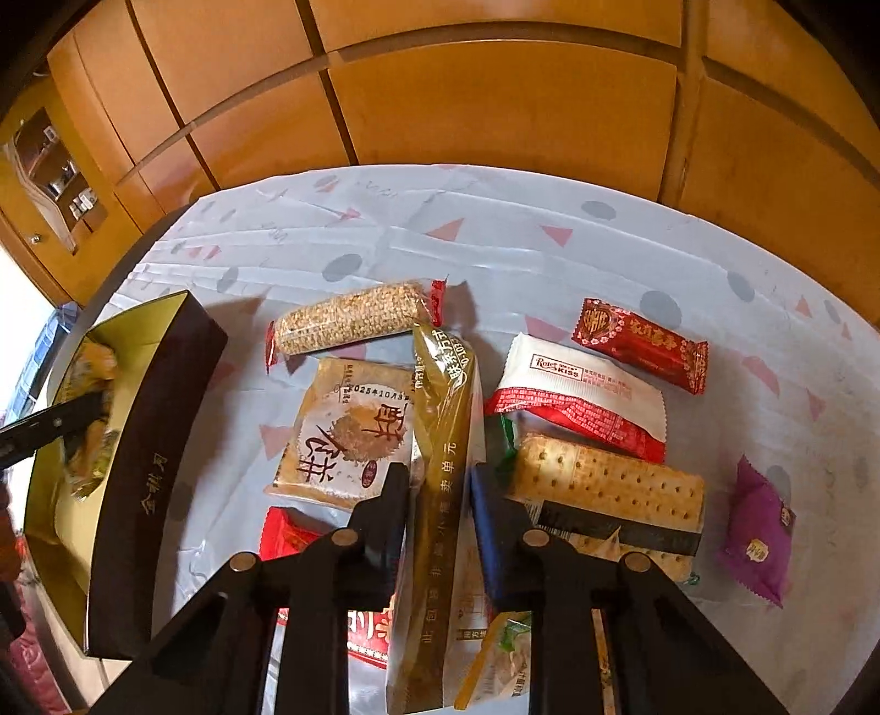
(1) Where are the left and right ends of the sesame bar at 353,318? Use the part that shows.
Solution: 260,344 and 448,298
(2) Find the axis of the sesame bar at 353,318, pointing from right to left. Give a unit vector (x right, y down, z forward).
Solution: [-0.98, 0.19, 0.03]
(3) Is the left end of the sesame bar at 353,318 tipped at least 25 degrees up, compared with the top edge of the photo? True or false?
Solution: false
